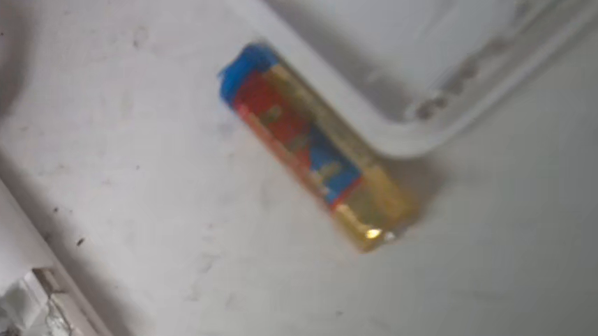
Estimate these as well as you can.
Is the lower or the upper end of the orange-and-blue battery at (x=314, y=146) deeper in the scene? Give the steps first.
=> Ends: lower (x=397, y=234); upper (x=232, y=59)
Axis, upper to lower (right, down, forward): (0.64, 0.68, -0.35)
Result: upper
